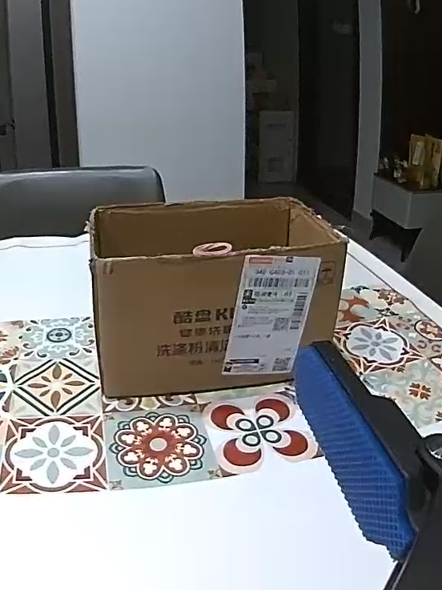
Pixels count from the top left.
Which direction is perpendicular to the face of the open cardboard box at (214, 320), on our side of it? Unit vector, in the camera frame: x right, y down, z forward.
(0.23, 0.47, -0.85)
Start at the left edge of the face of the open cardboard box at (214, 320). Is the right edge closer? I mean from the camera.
No.
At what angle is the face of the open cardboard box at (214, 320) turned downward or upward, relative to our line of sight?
Downward by 32 deg.
